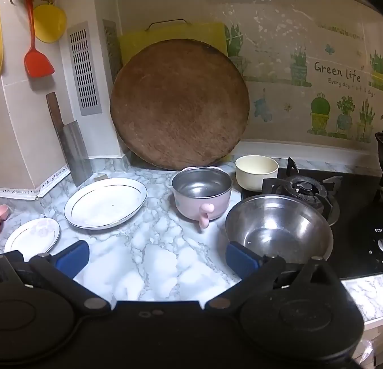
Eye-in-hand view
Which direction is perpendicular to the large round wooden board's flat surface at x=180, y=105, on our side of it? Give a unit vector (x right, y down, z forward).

[-0.03, 0.55, -0.83]

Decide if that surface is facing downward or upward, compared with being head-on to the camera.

down

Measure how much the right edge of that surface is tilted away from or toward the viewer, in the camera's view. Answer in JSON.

{"direction": "toward", "degrees": 4}

